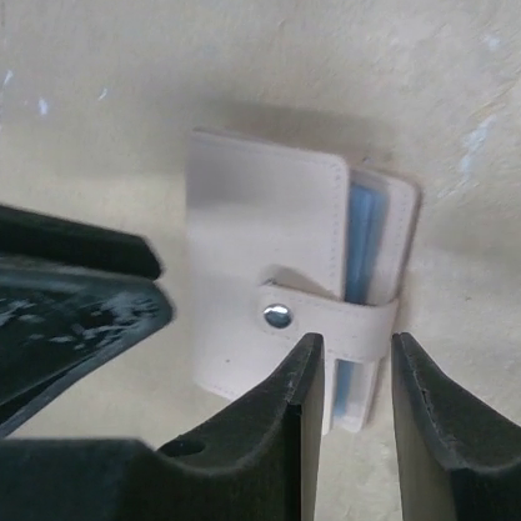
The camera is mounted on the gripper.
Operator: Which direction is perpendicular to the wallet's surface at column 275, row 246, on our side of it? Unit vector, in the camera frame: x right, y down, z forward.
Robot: (-0.55, 0.29, -0.78)
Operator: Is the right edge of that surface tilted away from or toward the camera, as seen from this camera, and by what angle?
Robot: 33° toward
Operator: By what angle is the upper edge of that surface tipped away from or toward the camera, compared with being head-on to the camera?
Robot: 18° toward
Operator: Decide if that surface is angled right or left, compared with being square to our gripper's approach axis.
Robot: Left
